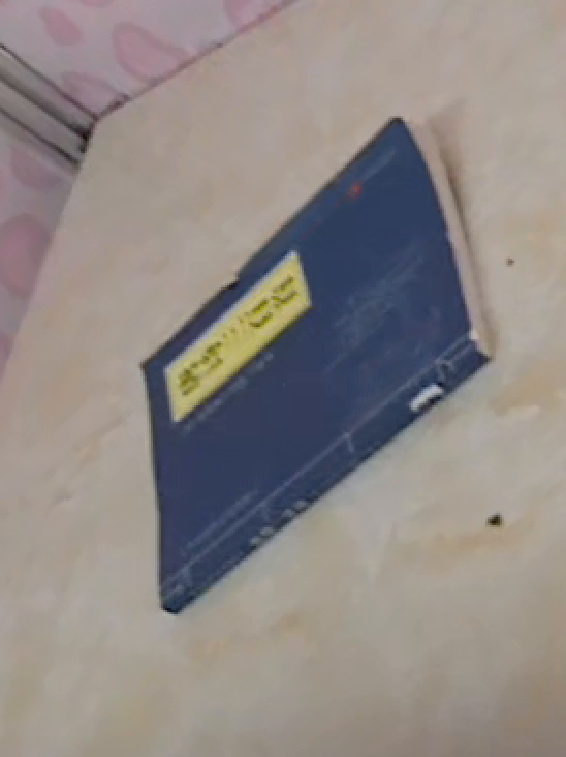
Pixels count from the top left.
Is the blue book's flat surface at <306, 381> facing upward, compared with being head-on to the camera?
Yes
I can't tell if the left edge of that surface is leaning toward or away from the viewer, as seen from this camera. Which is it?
Away
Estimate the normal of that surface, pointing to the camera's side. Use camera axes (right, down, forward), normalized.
(-0.73, -0.38, -0.57)
